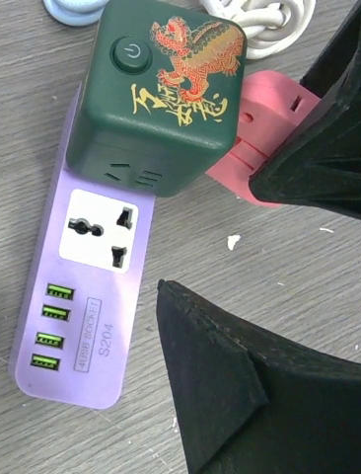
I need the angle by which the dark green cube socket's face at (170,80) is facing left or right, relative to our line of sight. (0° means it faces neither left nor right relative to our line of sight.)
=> right by 22°
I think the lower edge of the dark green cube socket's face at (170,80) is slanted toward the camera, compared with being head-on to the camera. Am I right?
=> yes
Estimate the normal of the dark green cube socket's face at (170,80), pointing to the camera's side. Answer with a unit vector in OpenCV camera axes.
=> x=0.36, y=-0.21, z=-0.91
